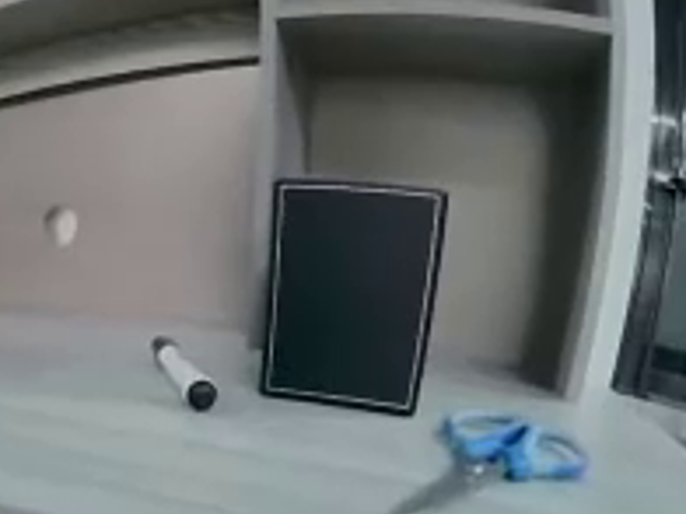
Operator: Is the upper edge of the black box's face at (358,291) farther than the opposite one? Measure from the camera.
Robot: no
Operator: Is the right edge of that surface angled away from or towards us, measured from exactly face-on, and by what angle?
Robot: towards by 3°
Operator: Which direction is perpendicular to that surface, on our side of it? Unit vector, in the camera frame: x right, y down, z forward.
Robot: (-0.07, 0.09, -0.99)
